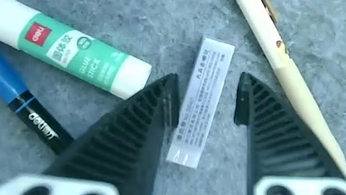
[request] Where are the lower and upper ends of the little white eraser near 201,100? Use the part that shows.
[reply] 181,165 and 219,41
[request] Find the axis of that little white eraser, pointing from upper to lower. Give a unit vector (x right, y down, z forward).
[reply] (-0.28, 0.93, 0.25)
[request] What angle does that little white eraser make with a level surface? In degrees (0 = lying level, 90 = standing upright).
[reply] 0 deg
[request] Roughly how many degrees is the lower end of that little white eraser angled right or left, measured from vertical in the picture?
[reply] 17 deg left
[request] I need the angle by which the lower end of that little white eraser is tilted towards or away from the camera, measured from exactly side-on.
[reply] 14 deg away from the camera
